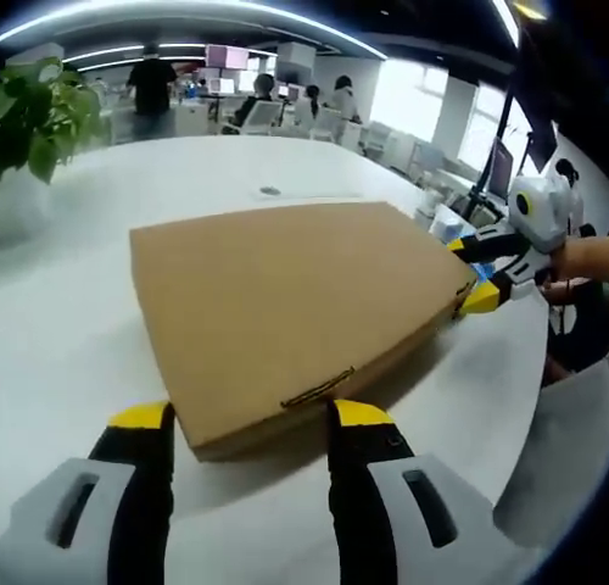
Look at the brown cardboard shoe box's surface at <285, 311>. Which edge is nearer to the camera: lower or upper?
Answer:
The lower edge
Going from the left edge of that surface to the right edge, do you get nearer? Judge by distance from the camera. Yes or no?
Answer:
No
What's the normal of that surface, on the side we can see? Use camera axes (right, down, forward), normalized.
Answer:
x=0.25, y=-0.70, z=-0.67
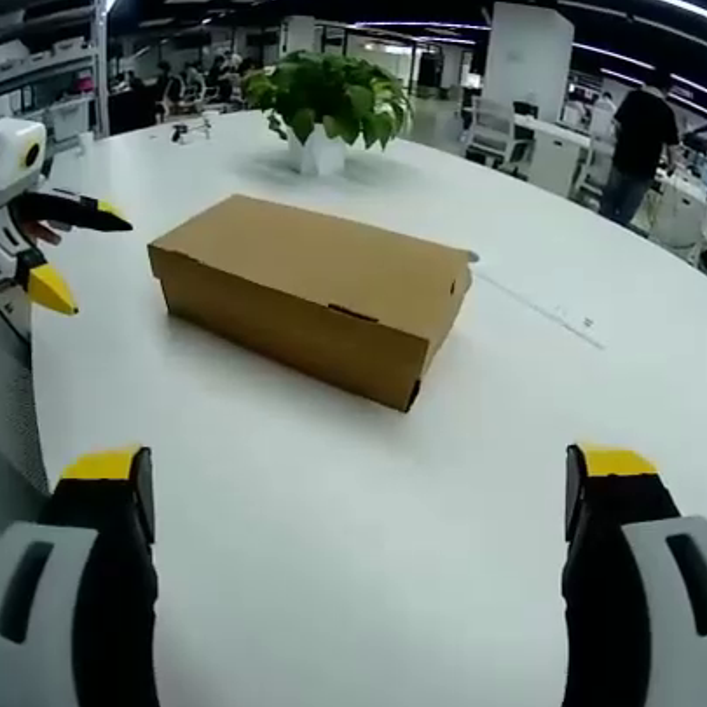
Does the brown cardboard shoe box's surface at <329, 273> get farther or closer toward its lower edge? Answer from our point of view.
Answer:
Closer
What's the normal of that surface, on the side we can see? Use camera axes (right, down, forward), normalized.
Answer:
x=0.07, y=-0.71, z=-0.71
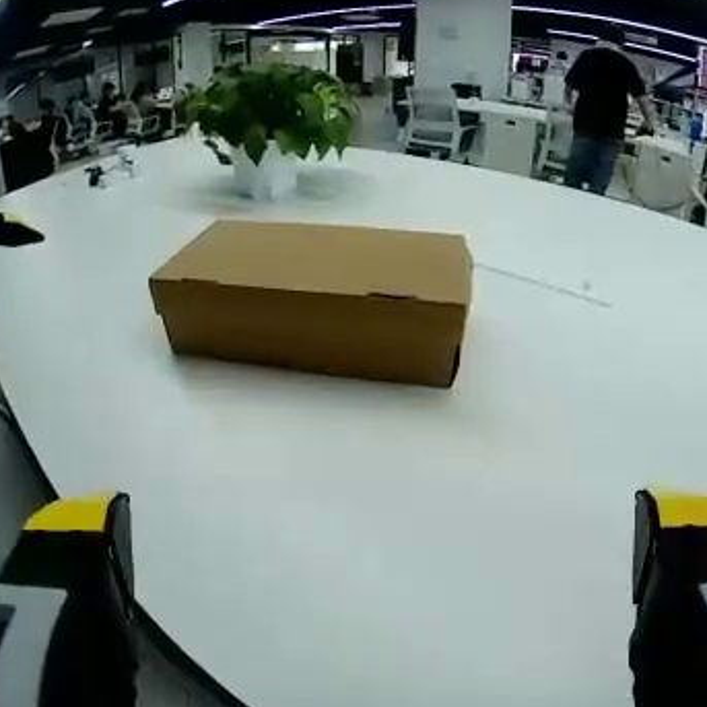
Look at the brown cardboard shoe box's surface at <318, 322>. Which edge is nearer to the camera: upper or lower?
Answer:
The upper edge
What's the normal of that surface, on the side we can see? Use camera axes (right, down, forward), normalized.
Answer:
x=-0.20, y=0.62, z=-0.75
